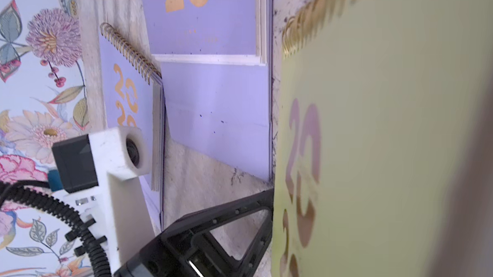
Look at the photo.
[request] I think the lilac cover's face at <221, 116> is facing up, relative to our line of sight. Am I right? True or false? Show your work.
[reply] Normal (right, down, forward): [-0.78, 0.18, -0.60]
Result: False.
